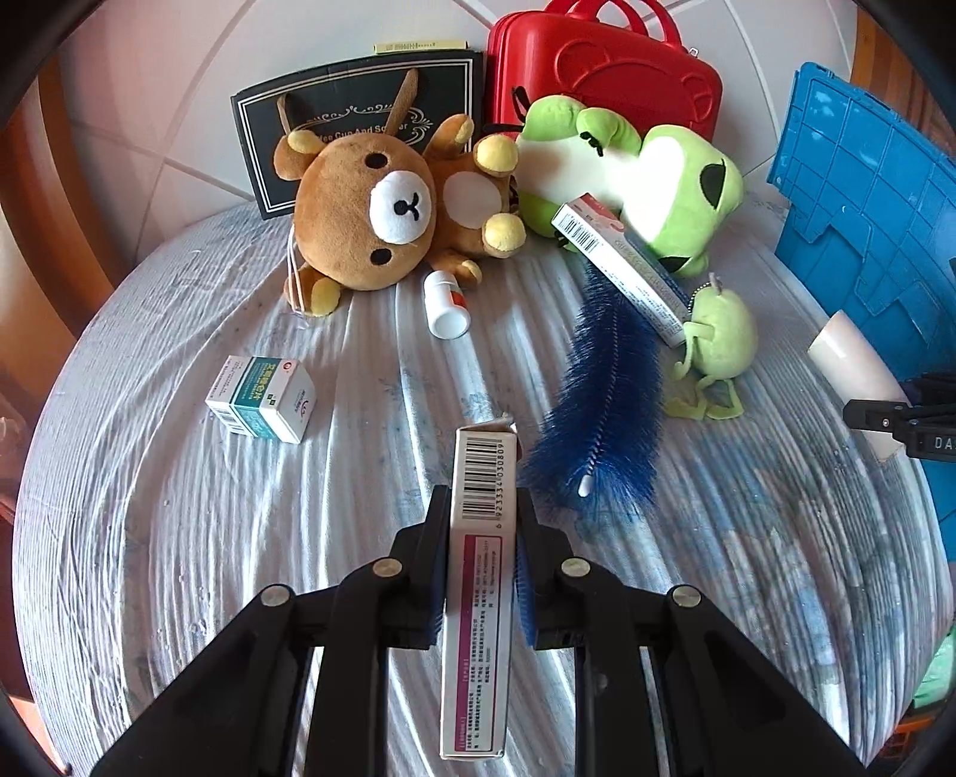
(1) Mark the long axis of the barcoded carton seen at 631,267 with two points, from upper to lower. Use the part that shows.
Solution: 566,202 and 688,338
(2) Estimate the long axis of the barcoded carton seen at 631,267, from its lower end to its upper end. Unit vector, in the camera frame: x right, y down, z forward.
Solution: x=-0.67, y=-0.74, z=0.03
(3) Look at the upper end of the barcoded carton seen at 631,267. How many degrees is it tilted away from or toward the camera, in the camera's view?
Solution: 0°.
